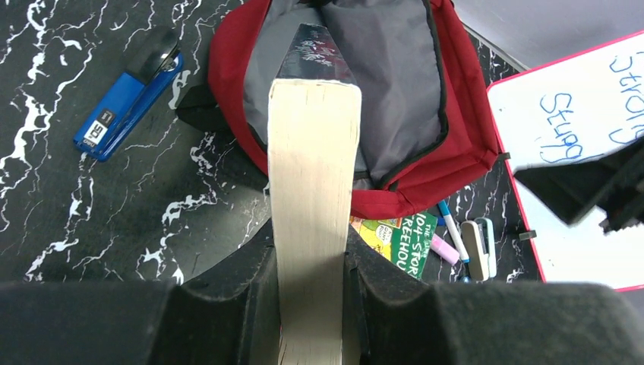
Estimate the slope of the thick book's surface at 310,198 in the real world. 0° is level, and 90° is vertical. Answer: 40 degrees
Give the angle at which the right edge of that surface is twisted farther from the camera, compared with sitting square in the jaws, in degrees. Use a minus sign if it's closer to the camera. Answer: 0
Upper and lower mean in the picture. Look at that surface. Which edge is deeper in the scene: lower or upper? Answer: lower
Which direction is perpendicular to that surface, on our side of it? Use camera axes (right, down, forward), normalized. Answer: [0.01, 0.41, -0.91]
